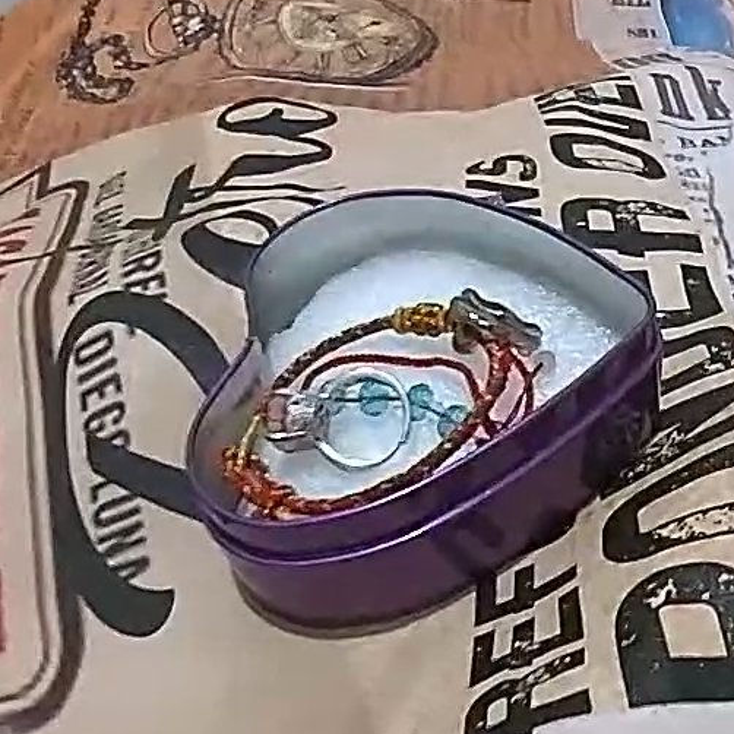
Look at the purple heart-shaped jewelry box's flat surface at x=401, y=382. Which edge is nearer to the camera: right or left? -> Right
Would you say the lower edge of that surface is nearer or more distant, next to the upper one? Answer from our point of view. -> Nearer
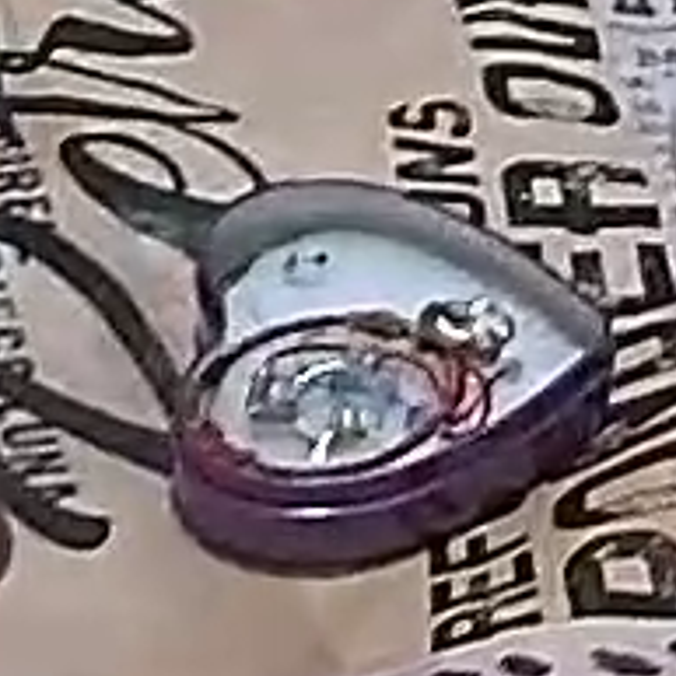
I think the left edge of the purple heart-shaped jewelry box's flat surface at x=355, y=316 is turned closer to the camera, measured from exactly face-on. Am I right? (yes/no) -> No
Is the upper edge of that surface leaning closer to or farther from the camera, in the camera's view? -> Farther
